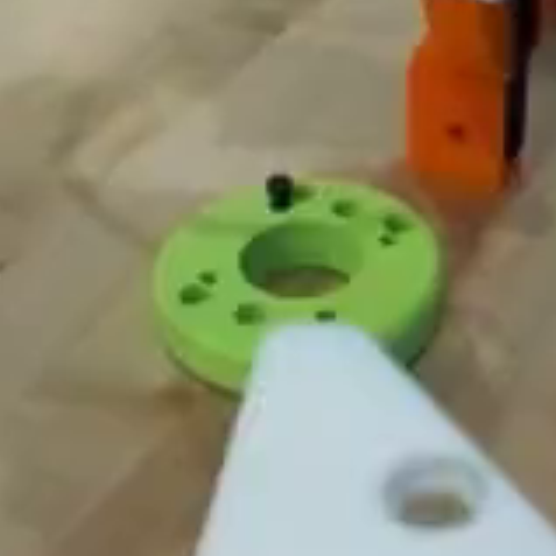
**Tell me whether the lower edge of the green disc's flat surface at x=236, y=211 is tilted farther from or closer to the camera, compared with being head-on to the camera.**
Closer

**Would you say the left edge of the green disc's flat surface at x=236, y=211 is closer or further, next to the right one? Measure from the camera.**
Further

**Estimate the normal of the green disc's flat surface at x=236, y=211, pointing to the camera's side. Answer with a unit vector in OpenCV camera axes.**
[-0.07, -0.75, -0.65]

